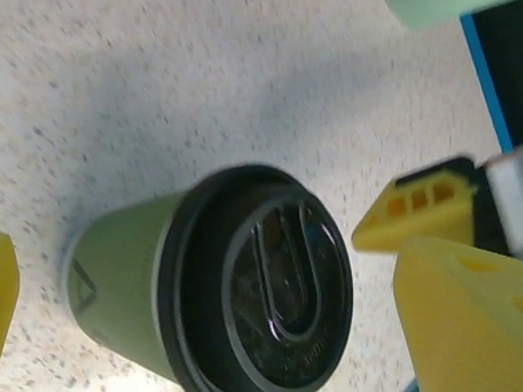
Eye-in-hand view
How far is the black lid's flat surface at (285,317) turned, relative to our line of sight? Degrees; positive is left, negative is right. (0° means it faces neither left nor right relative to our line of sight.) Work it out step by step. Normal (right, down, forward): [0.73, -0.08, -0.68]
Result: -49
